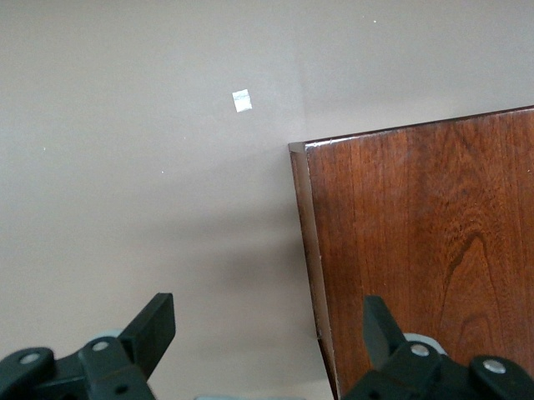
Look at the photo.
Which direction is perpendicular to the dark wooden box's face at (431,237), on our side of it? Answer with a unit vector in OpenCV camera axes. (0.04, 0.16, -0.99)
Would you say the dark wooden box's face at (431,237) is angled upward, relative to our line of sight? nope
